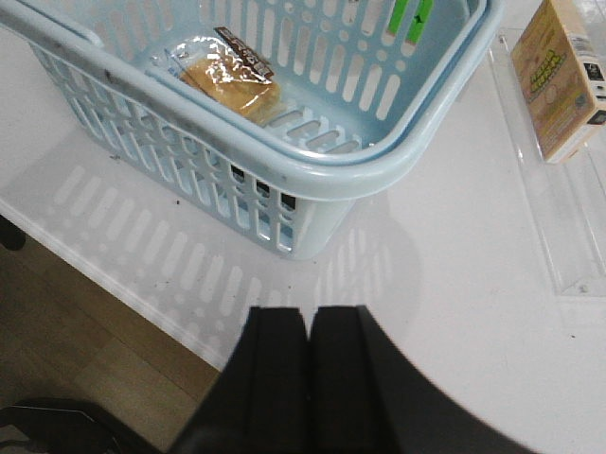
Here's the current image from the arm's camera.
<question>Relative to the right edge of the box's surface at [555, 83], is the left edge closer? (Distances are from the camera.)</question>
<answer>No</answer>
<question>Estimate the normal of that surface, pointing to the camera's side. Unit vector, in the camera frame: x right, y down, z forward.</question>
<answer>x=-0.99, y=-0.05, z=-0.11</answer>
